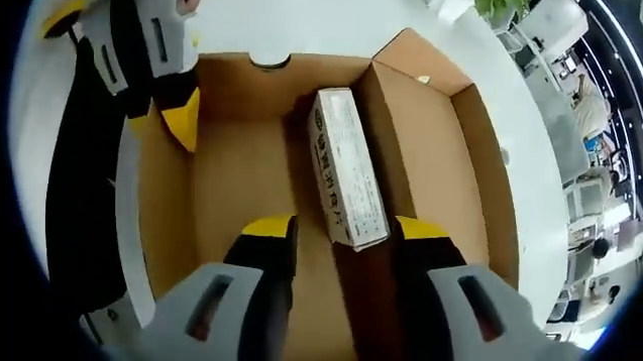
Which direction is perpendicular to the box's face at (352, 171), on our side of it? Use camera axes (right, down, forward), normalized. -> x=0.19, y=-0.18, z=-0.97
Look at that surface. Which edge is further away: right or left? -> Right
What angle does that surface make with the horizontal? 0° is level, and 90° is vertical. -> 5°
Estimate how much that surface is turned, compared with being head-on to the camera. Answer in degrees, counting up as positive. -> 13
